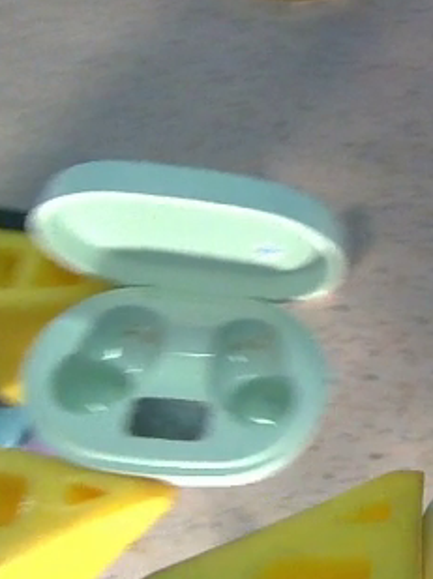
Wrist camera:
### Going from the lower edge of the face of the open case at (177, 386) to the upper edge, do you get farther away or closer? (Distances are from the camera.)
Farther away.

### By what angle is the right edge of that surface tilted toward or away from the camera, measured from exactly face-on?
8 degrees toward.

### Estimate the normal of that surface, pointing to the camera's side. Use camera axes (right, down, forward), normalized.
x=-0.08, y=-0.49, z=-0.87

